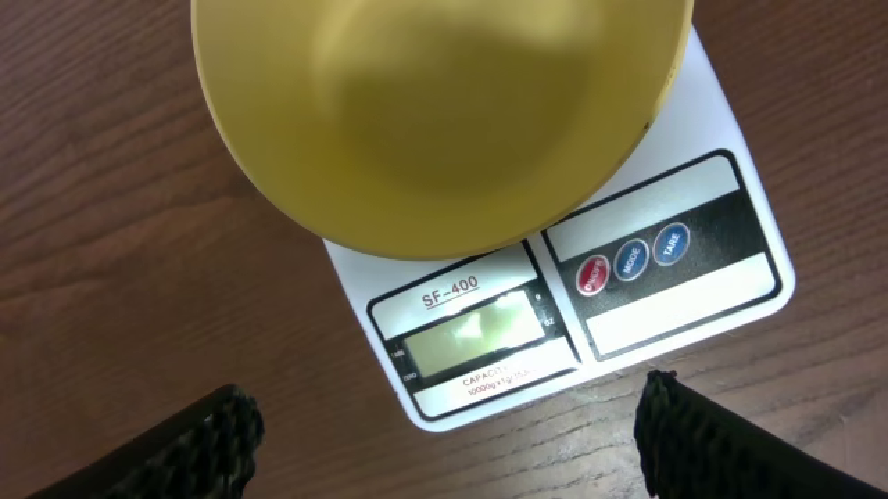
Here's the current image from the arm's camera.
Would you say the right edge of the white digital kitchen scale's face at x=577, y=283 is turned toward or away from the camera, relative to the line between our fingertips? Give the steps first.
Normal (right, down, forward): [-0.15, 0.18, -0.97]
Line between the fingertips: [1.00, 0.01, -0.01]
Result: toward
